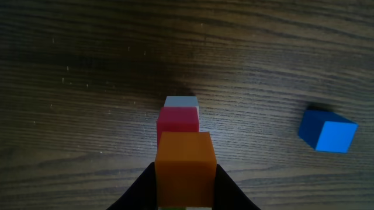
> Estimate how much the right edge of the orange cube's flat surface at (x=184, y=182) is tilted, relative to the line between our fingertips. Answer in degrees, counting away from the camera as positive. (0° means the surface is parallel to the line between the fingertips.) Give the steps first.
Normal (right, down, forward): [0.01, 0.19, -0.98]
Line between the fingertips: [1.00, 0.01, -0.04]
Result: 3
